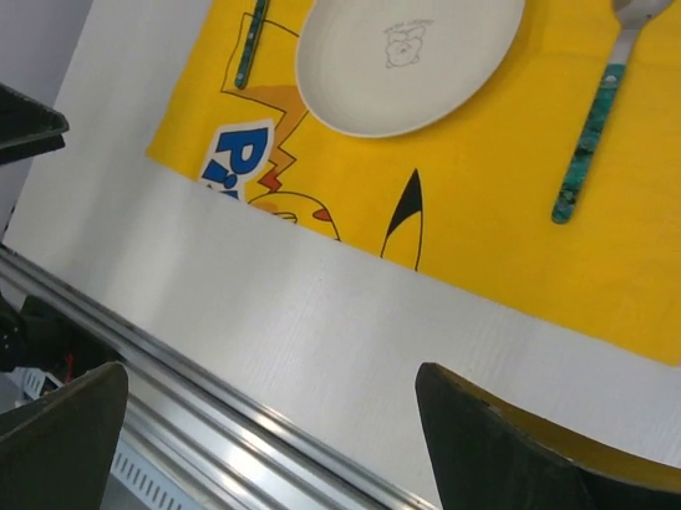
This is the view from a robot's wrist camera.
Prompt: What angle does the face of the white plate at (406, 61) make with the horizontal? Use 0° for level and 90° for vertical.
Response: 1 deg

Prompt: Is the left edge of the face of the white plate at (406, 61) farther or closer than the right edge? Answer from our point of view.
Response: farther

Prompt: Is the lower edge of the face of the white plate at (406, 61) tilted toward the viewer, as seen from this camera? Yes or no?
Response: yes

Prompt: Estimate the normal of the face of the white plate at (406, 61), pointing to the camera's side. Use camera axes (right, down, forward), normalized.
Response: x=-0.41, y=-0.25, z=-0.88

